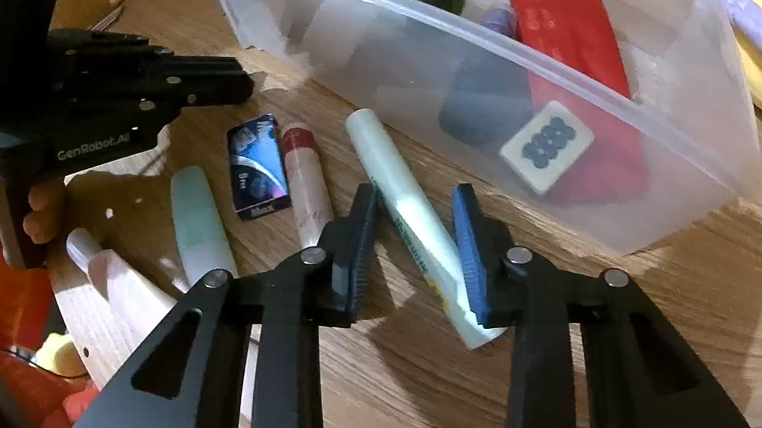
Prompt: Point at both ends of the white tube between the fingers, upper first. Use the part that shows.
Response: (357, 110) and (484, 343)

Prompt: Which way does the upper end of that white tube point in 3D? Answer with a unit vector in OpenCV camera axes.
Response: [-0.39, -0.83, 0.40]

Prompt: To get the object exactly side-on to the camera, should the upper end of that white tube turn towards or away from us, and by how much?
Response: Turn it towards us by 21°

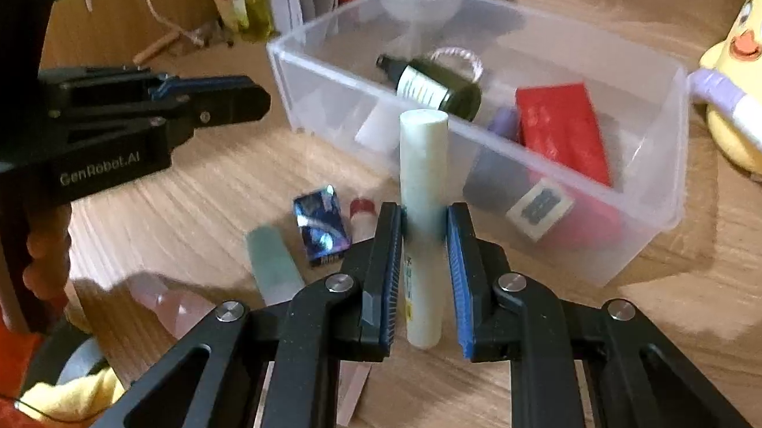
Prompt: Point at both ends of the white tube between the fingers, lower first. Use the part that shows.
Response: (426, 348) and (423, 109)

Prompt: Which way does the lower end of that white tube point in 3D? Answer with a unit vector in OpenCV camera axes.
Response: [0.06, 0.85, 0.52]

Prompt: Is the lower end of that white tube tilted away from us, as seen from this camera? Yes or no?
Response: Yes

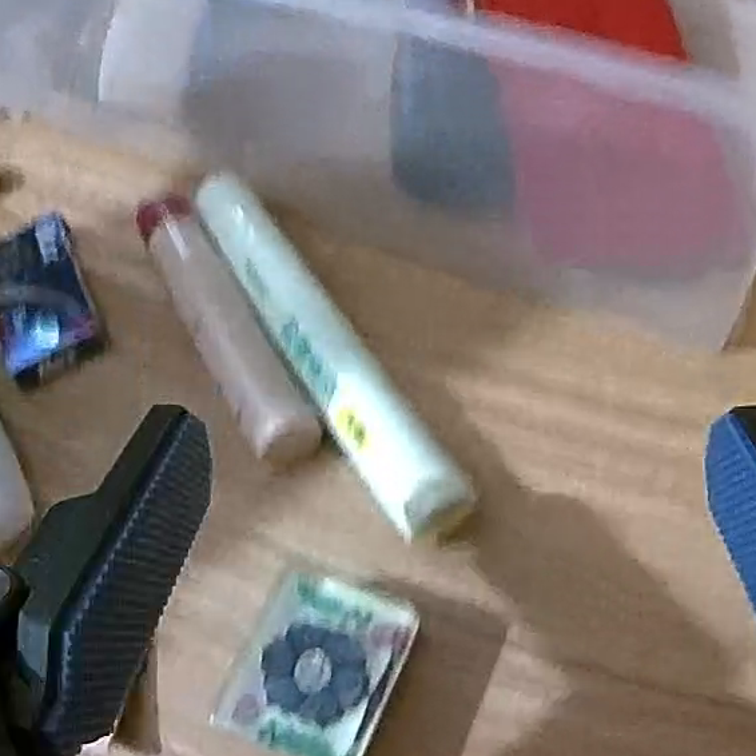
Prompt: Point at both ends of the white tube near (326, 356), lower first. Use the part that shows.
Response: (449, 532) and (210, 176)

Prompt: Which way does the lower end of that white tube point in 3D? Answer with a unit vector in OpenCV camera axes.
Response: [0.50, 0.70, -0.52]

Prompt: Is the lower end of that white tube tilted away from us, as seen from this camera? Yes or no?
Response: No

